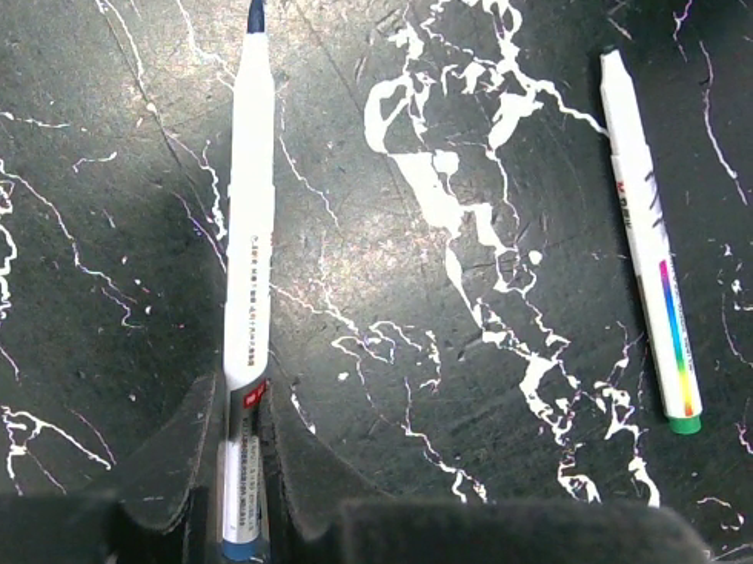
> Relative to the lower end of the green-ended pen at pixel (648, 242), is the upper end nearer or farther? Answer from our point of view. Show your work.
Ends: upper (607, 52); lower (689, 434)
Axis, lower to upper (right, down, forward): [-0.31, -0.91, -0.27]
Result: nearer
